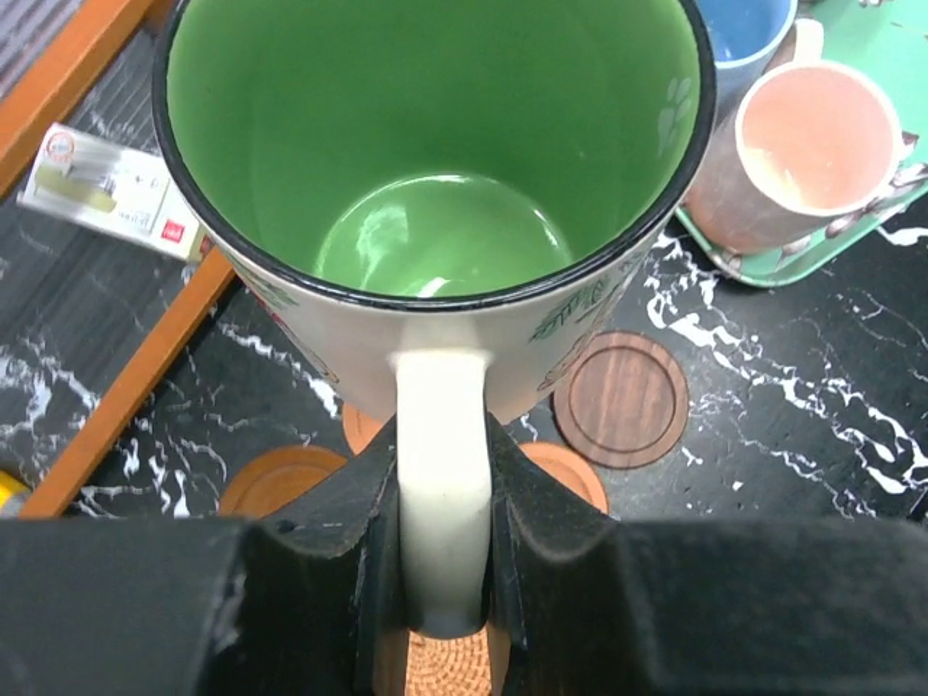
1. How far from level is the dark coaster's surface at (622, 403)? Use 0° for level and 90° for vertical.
1 degree
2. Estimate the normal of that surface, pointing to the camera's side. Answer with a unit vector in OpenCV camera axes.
(-0.01, -0.14, -0.99)
